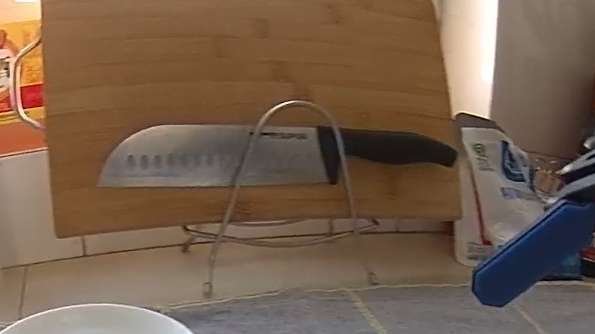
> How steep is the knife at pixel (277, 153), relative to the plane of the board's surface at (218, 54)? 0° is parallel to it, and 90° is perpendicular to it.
4 degrees
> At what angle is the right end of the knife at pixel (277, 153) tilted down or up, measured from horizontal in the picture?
up by 2 degrees
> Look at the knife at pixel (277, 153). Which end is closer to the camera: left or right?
the left end
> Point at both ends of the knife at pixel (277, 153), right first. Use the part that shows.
(457, 155) and (96, 169)
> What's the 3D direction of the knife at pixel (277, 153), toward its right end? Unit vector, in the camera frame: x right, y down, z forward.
x=0.95, y=-0.05, z=0.30
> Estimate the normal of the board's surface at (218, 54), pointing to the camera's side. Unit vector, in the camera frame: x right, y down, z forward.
x=0.36, y=-0.17, z=-0.92
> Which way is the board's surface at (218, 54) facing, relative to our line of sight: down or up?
up
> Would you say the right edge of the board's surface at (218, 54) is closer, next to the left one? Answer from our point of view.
no
